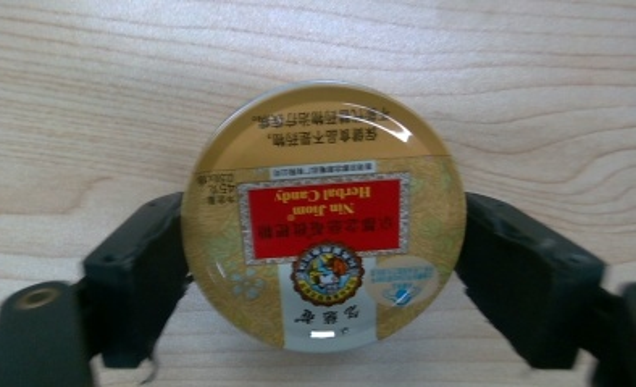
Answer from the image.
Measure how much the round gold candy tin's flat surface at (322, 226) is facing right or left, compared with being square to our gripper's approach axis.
2° right
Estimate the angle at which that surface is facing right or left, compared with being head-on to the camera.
7° right
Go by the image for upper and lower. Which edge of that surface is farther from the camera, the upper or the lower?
lower
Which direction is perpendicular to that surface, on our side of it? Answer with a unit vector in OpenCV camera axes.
[0.10, 0.25, -0.96]
